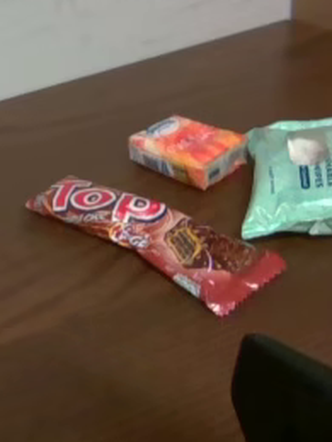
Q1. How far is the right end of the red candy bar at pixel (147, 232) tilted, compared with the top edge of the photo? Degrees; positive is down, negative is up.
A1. 28

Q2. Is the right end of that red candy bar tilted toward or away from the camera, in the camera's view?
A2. Toward

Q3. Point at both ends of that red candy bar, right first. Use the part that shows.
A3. (268, 295) and (41, 176)

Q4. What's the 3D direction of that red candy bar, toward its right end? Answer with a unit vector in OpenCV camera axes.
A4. x=0.77, y=0.40, z=-0.50

